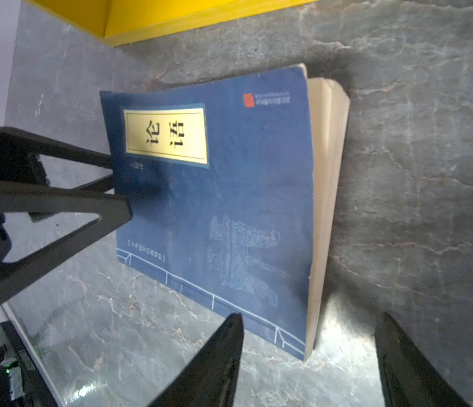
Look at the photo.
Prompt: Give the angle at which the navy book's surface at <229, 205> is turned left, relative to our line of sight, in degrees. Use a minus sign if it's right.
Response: 46

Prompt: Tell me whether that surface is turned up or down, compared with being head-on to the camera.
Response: Down.

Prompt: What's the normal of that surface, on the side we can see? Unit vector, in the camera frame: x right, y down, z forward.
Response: [-0.70, 0.14, -0.71]

